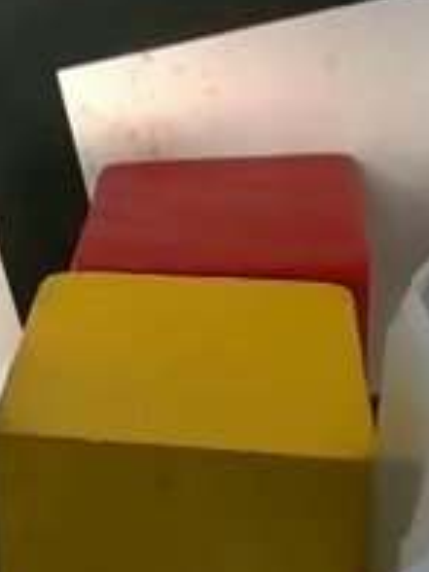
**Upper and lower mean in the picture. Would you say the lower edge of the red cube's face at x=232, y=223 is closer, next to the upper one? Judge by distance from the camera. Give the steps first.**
Normal (right, down, forward): x=-0.02, y=-0.90, z=-0.43
Result: yes

